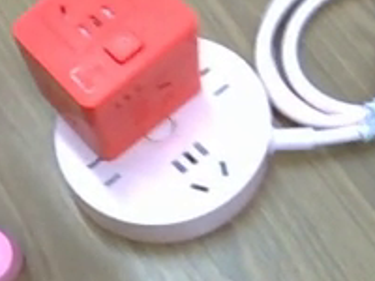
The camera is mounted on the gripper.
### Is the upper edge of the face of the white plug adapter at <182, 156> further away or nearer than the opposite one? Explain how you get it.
Normal (right, down, forward): x=-0.05, y=-0.41, z=-0.91
Result: further away

